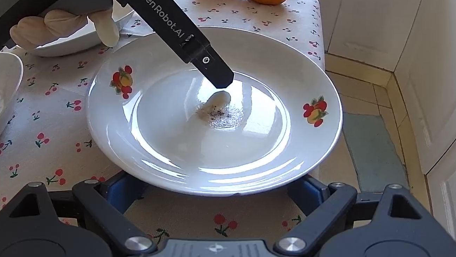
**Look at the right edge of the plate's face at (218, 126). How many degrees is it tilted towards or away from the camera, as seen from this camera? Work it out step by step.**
Normal (right, down, forward): x=0.06, y=-0.63, z=-0.78
Result: 2 degrees away

